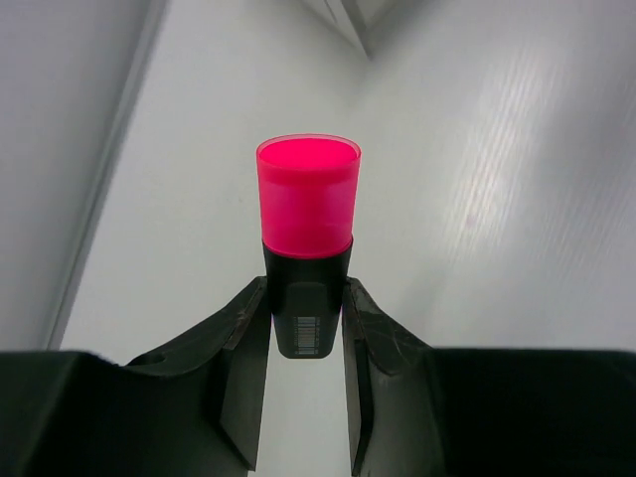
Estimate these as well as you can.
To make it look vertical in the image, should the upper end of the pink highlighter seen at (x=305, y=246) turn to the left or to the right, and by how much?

turn it left by 2°

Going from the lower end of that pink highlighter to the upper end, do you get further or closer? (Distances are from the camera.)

closer

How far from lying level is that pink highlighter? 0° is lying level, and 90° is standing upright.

44°

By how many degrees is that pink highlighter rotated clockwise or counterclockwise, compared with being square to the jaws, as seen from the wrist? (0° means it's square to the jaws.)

CW by 4°

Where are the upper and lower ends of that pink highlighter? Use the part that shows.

(x=310, y=134) and (x=301, y=358)

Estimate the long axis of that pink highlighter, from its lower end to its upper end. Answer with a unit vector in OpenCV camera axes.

x=0.05, y=-0.72, z=-0.69

